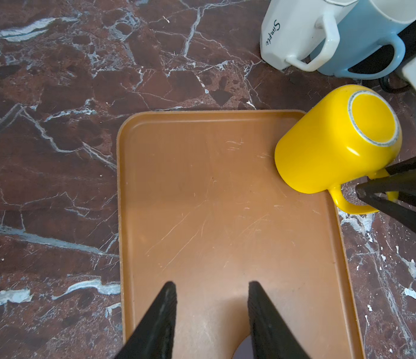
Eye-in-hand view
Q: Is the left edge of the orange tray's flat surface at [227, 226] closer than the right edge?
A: yes
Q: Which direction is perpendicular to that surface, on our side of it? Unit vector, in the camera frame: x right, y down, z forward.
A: (0.17, -0.17, -0.97)
